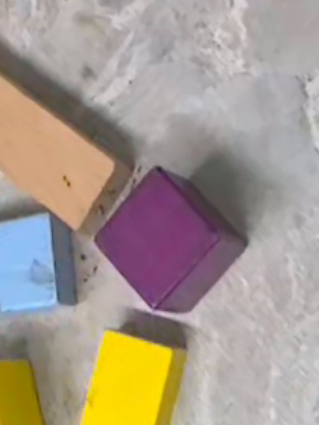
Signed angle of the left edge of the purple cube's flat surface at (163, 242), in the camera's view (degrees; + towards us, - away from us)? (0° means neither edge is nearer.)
-17
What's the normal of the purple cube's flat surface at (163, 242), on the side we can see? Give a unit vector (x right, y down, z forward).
[-0.29, -0.06, -0.96]
